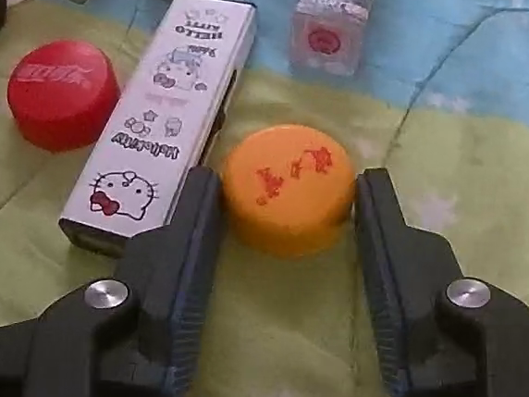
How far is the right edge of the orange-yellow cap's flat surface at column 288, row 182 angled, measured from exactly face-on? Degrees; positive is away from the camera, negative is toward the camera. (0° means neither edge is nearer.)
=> 3
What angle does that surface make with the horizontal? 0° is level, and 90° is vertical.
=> 5°
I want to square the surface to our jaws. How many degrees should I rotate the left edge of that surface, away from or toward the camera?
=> turn it 3° away from the camera
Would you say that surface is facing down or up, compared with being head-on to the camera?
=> up
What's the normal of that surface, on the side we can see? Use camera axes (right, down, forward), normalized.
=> x=0.01, y=-0.40, z=-0.92
